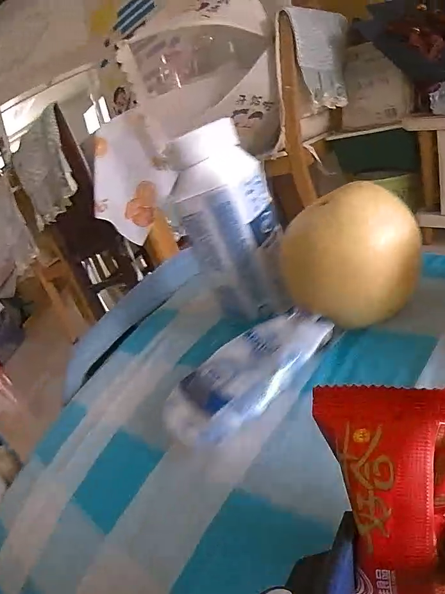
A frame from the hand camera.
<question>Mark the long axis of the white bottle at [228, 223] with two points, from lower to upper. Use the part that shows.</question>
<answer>[259, 321] and [204, 125]</answer>
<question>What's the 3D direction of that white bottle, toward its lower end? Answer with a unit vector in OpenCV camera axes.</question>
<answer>(0.35, 0.87, 0.35)</answer>
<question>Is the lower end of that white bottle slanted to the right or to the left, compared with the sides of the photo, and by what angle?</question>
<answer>Right by 16°</answer>
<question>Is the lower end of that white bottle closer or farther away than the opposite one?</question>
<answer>Farther away</answer>
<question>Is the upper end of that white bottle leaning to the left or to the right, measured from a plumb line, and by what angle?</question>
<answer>Right by 4°</answer>
